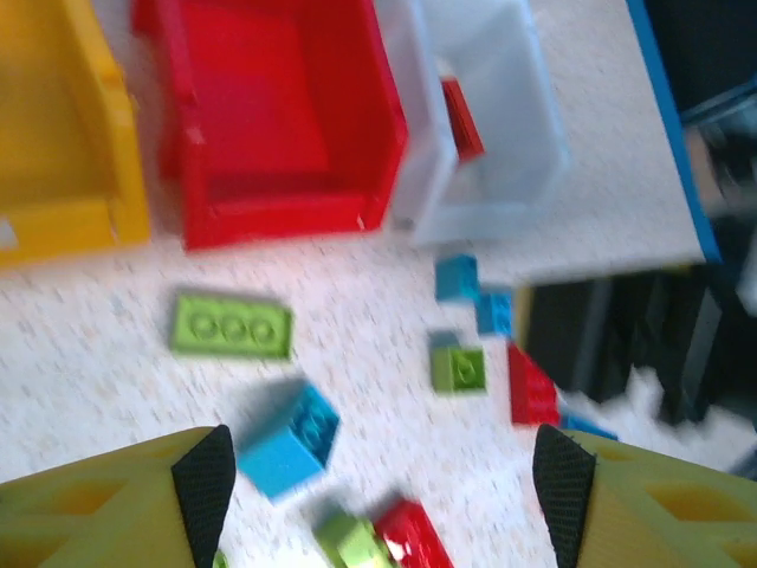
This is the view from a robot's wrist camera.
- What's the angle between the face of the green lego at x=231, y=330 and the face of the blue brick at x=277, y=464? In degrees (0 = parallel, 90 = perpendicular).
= 47°
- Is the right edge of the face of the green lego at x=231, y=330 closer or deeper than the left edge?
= deeper
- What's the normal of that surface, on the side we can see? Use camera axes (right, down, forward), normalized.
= [0.52, -0.17, -0.84]
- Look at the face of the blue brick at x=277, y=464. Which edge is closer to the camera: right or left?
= the right edge
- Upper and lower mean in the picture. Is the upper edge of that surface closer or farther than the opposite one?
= closer
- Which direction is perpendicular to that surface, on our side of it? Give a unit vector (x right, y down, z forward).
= [-0.11, 0.30, -0.95]
